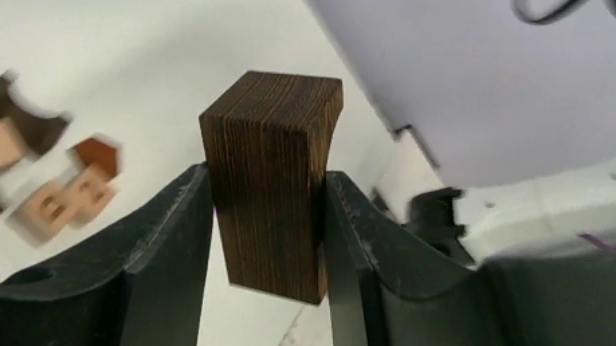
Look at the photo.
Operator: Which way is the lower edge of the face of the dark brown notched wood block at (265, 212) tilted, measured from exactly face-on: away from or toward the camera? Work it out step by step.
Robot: Normal (right, down, forward): [-0.31, 0.56, -0.77]
Result: away
